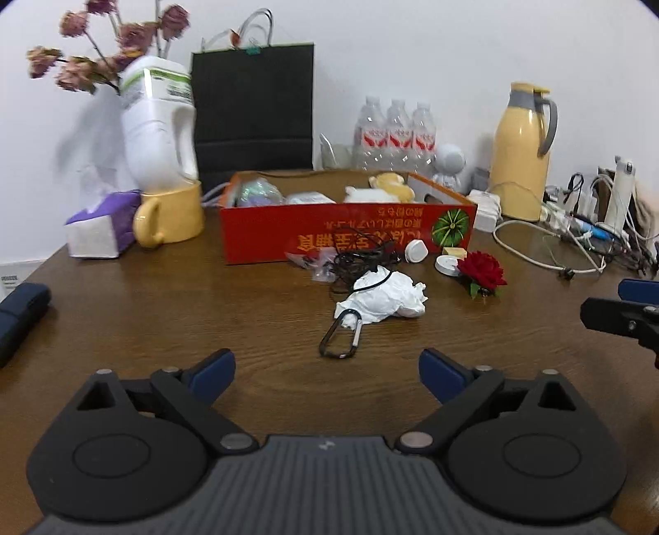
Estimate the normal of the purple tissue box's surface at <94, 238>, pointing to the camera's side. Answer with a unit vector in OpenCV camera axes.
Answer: [0.10, 0.45, -0.89]
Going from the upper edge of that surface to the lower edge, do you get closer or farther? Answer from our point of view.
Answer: farther
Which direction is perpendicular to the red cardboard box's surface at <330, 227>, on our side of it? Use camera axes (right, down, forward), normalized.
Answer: [0.18, 0.51, -0.84]
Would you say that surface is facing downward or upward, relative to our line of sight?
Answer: down
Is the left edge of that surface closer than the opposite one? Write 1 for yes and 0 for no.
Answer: 1
